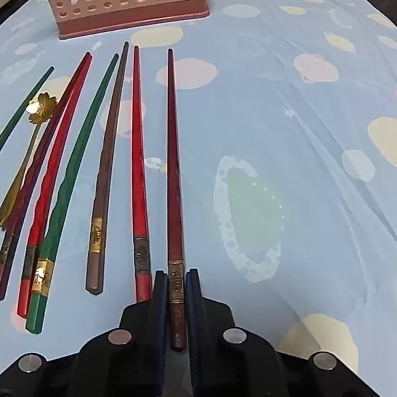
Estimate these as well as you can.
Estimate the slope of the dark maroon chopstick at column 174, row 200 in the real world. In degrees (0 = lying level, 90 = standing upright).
1 degree.
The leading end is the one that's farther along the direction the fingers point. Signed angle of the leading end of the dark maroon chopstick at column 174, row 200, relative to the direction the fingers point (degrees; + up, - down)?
44
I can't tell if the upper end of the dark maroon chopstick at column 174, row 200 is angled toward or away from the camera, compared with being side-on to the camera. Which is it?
Away from the camera.
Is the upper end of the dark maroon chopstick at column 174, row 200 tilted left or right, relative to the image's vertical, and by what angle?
Left by 2 degrees.
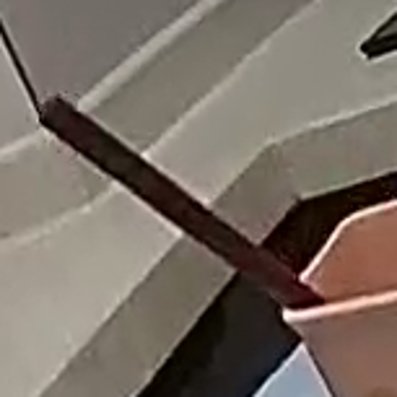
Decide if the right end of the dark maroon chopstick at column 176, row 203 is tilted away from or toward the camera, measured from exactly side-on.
Away from the camera.
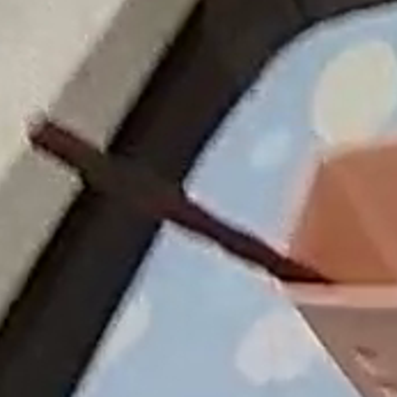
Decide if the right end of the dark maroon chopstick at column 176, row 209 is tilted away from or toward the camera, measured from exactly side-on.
Away from the camera.
